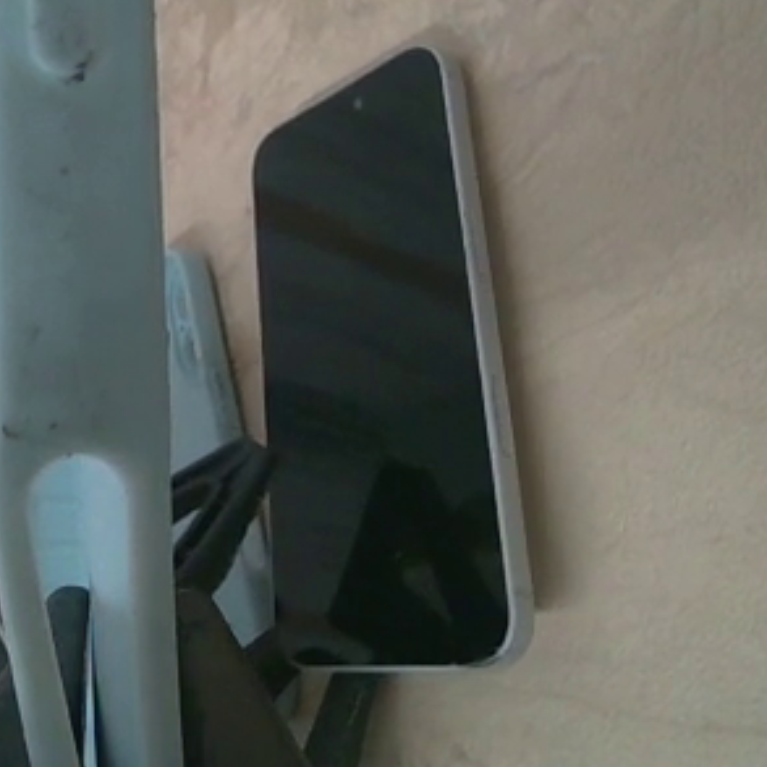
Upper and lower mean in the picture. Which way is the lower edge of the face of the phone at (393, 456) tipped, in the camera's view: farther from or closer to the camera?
closer
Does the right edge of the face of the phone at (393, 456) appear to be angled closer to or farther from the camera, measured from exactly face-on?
closer
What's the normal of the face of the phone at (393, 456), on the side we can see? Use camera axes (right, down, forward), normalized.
[-0.71, -0.15, -0.69]
